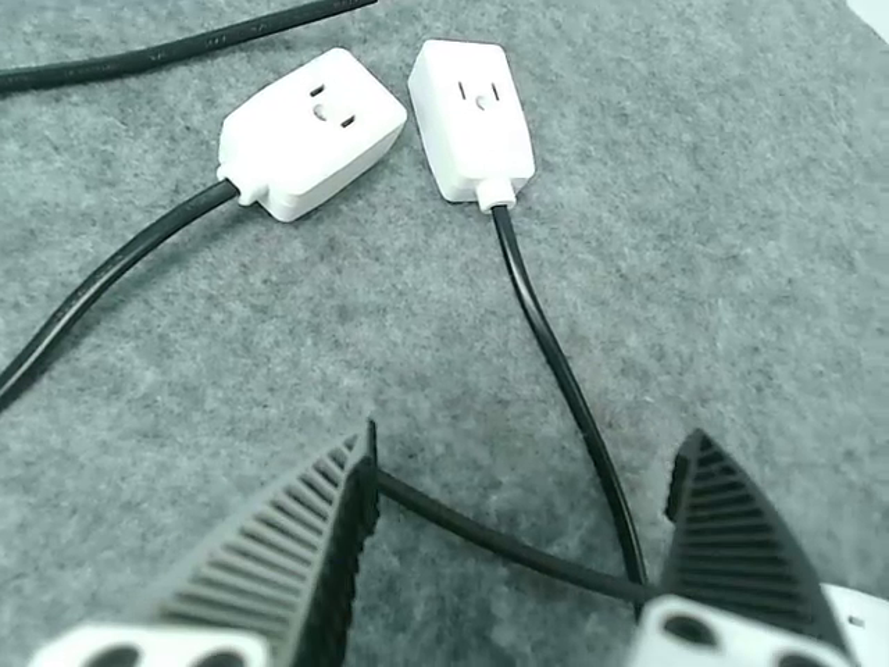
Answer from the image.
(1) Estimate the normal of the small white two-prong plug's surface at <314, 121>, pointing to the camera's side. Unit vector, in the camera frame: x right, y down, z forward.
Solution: x=0.40, y=-0.31, z=-0.86
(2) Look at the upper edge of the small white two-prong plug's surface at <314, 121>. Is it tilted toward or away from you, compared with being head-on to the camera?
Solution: away
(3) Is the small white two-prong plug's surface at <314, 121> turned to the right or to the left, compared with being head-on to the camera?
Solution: right
